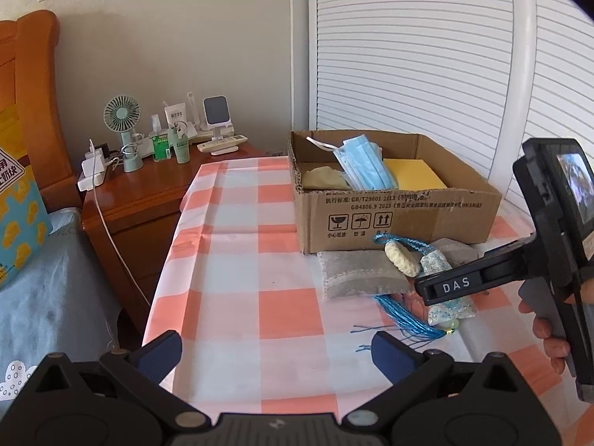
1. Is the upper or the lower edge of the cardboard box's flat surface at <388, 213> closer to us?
the upper edge
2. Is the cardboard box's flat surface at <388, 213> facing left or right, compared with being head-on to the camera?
right
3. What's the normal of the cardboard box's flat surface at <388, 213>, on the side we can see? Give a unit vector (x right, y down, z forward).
[0.09, 0.54, -0.84]
